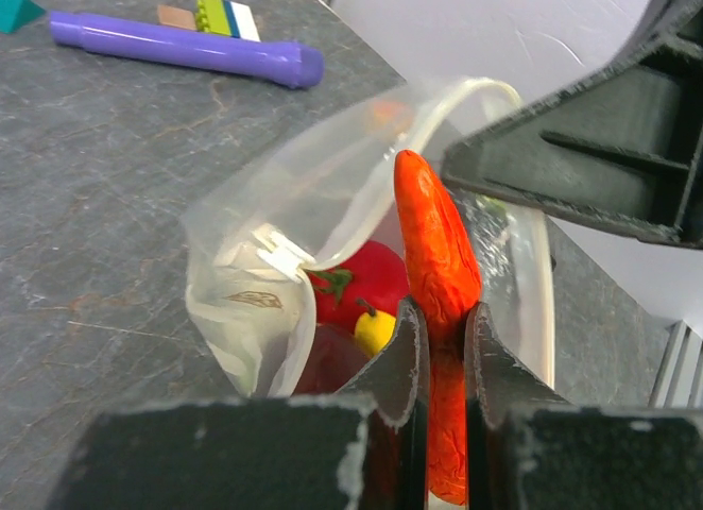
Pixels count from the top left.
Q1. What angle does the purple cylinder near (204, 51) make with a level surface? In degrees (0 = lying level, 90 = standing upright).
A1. 4 deg.

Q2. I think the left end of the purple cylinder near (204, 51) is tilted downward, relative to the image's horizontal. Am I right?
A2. No.

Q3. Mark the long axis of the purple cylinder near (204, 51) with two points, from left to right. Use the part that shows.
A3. (49, 26) and (323, 69)

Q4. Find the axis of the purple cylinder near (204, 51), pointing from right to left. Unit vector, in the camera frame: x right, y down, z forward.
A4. (-0.94, 0.06, -0.34)

